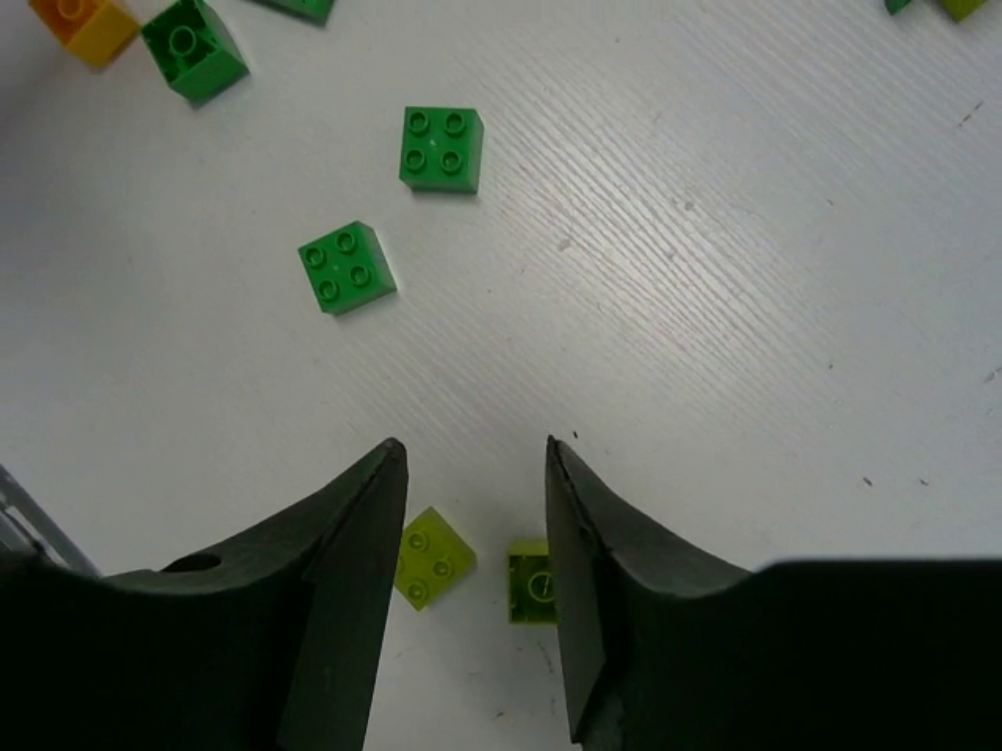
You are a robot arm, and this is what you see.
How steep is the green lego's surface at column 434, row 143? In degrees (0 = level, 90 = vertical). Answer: 2°
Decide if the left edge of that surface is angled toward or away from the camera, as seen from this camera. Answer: away from the camera
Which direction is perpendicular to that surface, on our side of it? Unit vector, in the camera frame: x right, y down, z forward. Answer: [-0.19, 0.06, -0.98]
